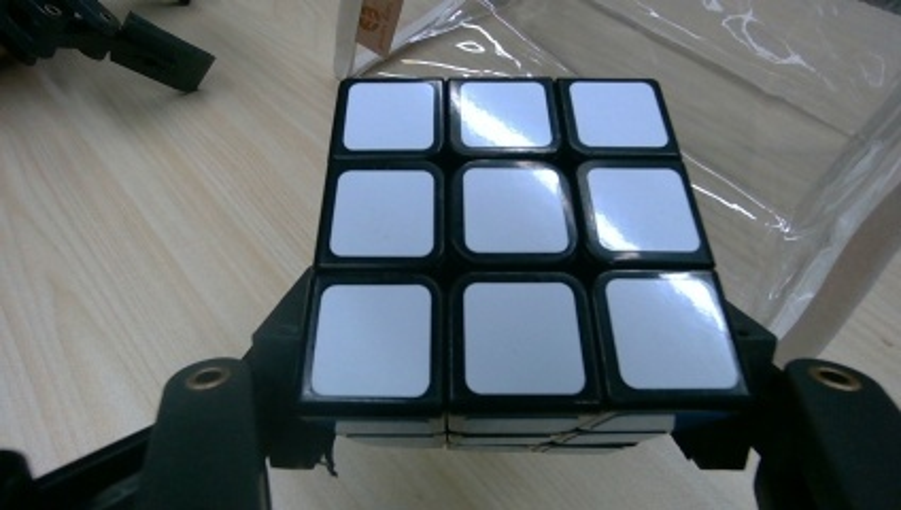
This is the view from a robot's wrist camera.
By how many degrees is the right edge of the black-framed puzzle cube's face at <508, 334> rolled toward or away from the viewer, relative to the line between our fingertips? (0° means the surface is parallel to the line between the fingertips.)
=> toward by 1°
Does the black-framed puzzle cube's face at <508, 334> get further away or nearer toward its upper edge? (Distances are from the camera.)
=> further away
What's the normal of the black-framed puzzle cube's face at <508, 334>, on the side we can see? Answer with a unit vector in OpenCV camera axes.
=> [0.00, -0.45, -0.89]
